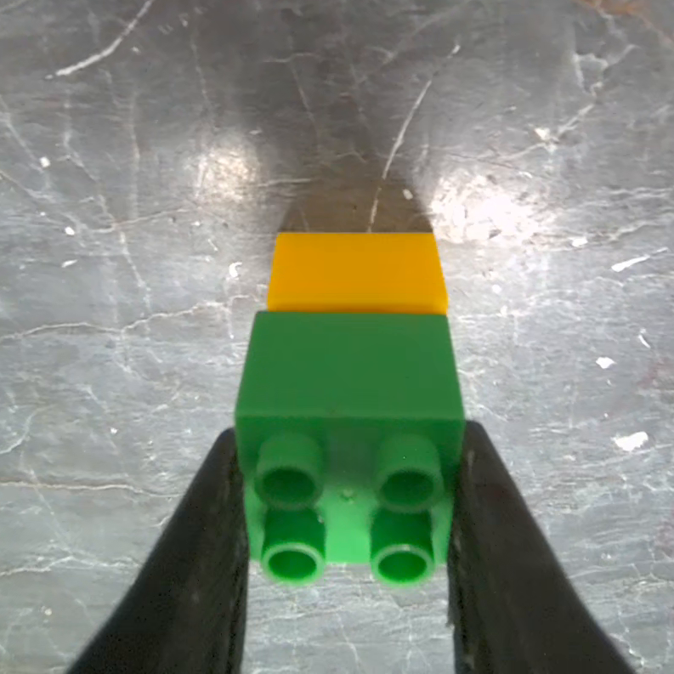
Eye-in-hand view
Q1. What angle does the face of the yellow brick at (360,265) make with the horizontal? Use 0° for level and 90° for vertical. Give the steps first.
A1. Normal (right, down, forward): x=0.01, y=-0.77, z=-0.64
Up: x=-0.01, y=0.70, z=-0.72
Result: 86°

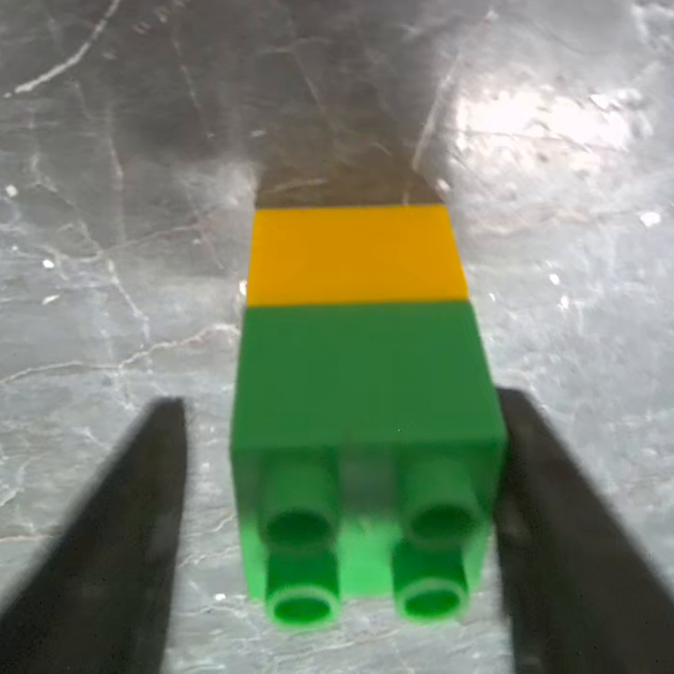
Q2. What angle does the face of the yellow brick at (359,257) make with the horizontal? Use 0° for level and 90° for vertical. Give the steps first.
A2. Normal (right, down, forward): x=0.01, y=-0.60, z=-0.80
Up: x=0.04, y=0.75, z=-0.66
Result: 86°

